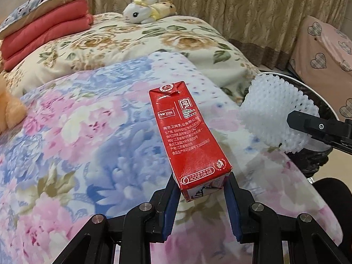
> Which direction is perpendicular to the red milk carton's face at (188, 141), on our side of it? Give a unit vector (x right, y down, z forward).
(-0.15, -0.55, -0.82)
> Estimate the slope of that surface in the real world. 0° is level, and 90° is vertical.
13 degrees
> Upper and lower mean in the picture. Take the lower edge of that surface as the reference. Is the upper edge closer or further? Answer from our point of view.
Further
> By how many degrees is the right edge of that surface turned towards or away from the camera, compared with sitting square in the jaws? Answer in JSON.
{"direction": "towards", "degrees": 2}
